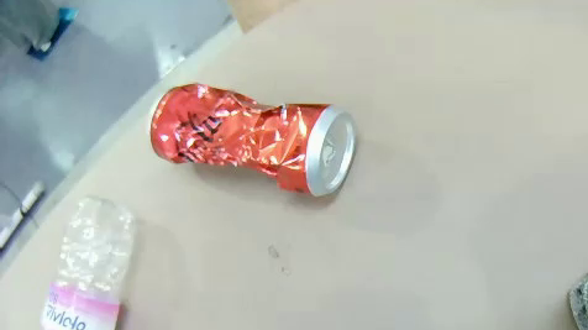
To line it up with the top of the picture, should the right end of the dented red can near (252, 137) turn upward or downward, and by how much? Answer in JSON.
{"turn": "up", "degrees": 14}

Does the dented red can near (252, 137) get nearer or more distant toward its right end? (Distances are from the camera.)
nearer

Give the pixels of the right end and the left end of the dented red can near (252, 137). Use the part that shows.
(351, 164) and (151, 114)

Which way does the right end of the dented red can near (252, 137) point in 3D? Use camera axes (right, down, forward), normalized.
(0.84, 0.25, -0.48)

